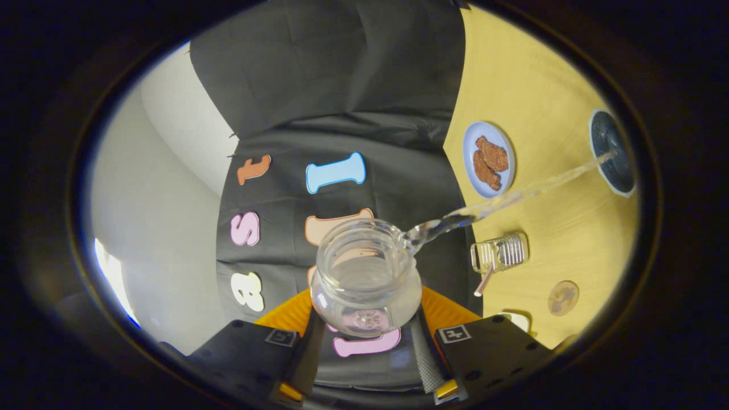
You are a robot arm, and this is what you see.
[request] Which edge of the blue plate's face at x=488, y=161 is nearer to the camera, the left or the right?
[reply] Right.
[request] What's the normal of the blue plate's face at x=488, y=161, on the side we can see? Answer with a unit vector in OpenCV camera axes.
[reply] (-0.99, 0.12, 0.08)
